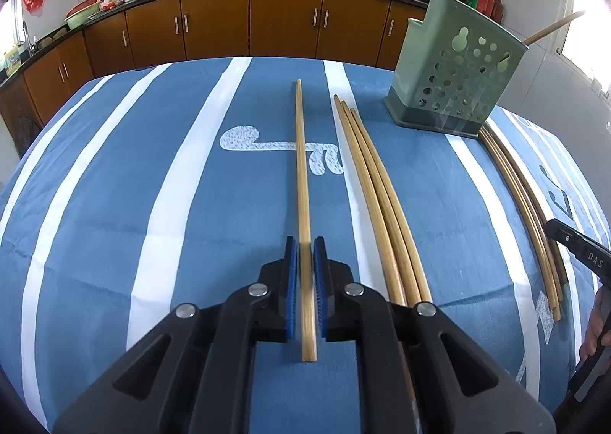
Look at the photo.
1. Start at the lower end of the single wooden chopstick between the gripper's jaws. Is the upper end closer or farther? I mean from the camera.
Farther
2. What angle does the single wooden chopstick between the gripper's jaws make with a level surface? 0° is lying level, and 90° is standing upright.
0 deg
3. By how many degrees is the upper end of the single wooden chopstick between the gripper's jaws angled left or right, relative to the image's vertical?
Left by 3 deg
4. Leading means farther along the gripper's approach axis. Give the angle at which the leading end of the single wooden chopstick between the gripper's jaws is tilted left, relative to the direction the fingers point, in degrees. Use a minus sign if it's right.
3
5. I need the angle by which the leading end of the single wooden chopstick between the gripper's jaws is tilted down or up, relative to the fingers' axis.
Up by 36 deg
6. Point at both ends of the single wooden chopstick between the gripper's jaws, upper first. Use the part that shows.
(x=297, y=79) and (x=310, y=362)
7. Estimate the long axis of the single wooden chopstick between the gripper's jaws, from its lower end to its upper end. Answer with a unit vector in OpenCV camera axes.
[-0.04, -0.85, 0.52]
